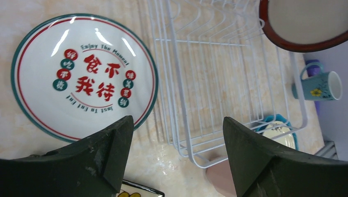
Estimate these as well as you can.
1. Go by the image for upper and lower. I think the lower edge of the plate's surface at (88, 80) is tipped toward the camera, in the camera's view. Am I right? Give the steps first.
Normal (right, down, forward): (0.48, -0.10, -0.87)
Result: yes
